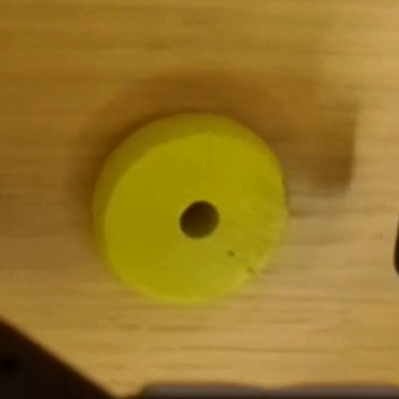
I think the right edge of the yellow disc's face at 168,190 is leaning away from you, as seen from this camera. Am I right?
Yes

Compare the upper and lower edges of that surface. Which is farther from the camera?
Lower

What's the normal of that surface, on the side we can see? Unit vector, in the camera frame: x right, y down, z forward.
(0.27, 0.44, -0.86)

